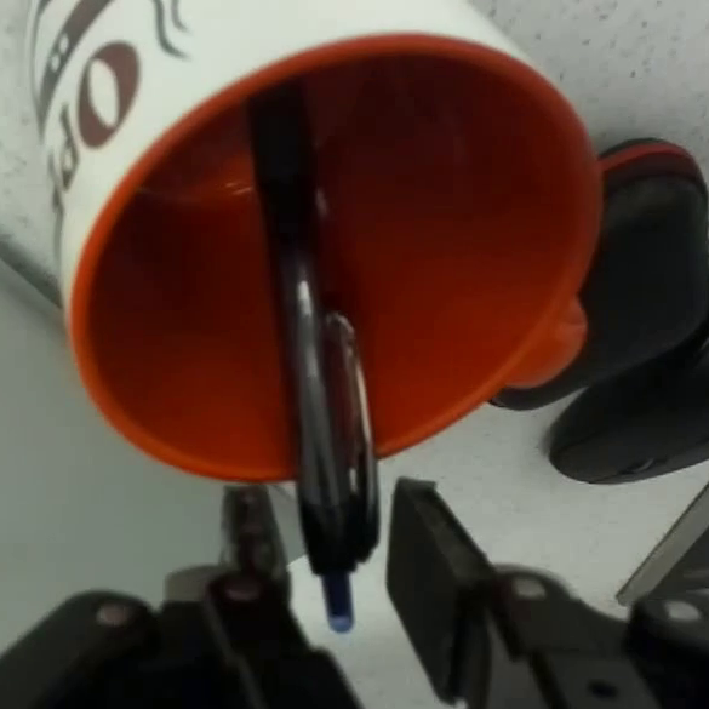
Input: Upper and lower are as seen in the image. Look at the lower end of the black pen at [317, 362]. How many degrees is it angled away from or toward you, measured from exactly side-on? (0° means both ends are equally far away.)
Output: toward by 2°
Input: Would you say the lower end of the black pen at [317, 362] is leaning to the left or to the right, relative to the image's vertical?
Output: right
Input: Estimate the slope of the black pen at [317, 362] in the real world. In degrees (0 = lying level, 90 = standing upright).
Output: 47°
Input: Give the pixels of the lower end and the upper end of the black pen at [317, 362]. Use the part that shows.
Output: [361, 629] and [271, 85]
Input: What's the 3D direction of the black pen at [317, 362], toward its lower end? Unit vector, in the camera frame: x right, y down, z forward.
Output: (0.17, 0.99, -0.03)
